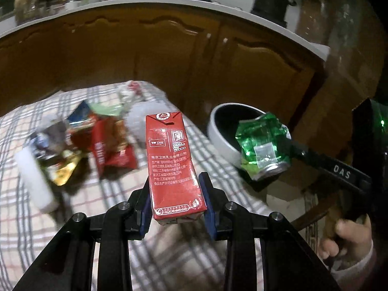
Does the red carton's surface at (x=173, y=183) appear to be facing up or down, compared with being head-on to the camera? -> Up
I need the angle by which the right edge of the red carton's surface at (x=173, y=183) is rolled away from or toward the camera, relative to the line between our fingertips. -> Toward by 2 deg
